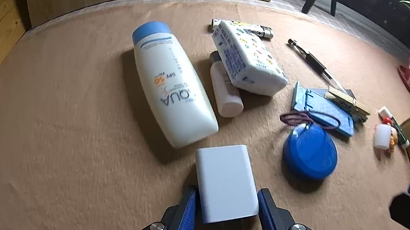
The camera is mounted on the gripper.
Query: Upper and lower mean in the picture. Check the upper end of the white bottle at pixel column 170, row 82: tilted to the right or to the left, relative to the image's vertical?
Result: Left.
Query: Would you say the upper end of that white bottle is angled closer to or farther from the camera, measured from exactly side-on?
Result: Farther.
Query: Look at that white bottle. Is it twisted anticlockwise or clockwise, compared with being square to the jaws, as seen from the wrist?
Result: Anticlockwise.
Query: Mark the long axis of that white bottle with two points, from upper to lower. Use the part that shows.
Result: column 149, row 21 and column 194, row 142
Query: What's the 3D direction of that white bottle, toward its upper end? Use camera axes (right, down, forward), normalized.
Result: [-0.38, -0.83, 0.40]
